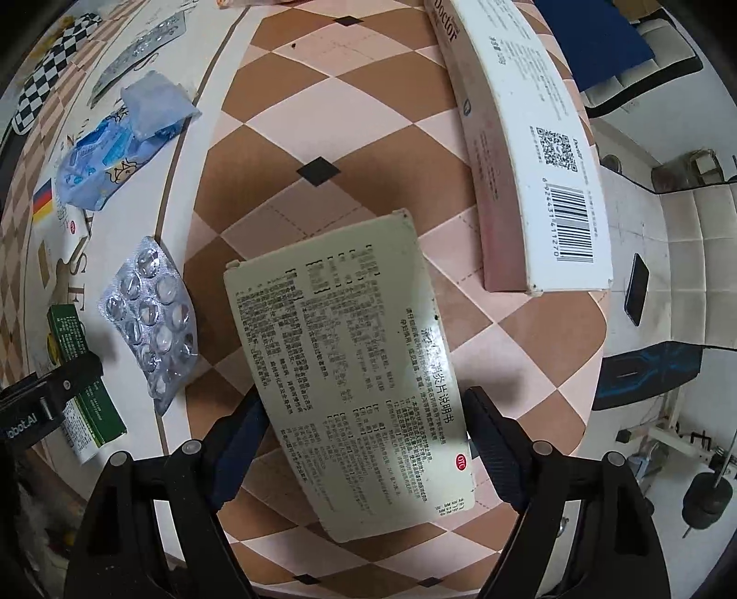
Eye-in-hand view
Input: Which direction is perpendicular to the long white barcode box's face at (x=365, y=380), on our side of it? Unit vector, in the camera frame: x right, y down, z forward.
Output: (0.03, -0.01, -1.00)
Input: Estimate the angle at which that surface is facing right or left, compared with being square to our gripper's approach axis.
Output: 1 deg right
